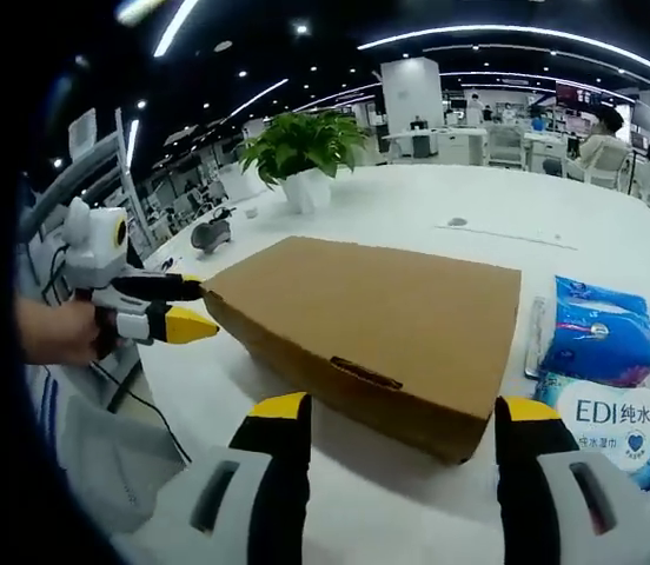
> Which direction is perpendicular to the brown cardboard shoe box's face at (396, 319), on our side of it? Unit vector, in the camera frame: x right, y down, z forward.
(-0.24, -0.86, -0.44)
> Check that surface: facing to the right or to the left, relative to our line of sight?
left
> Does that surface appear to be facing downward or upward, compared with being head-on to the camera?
up
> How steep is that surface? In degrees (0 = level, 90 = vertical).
8°
